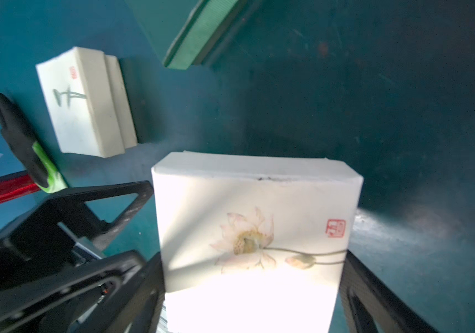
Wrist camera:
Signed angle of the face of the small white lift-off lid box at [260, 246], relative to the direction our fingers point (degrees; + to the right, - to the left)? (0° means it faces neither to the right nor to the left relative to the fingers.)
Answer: 0
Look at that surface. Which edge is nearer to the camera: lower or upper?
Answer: upper
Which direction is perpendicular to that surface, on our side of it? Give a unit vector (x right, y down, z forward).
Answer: x=-0.06, y=0.30, z=-0.95
